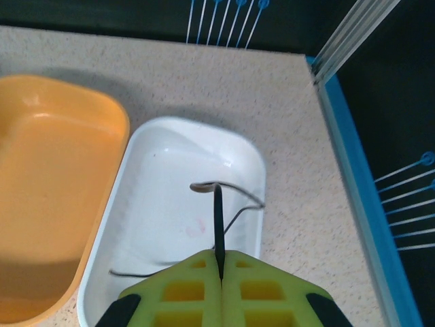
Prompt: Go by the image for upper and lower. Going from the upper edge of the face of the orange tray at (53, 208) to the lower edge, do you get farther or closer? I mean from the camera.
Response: closer

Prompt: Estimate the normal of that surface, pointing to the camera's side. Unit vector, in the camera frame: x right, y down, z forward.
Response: x=0.22, y=-0.39, z=-0.90

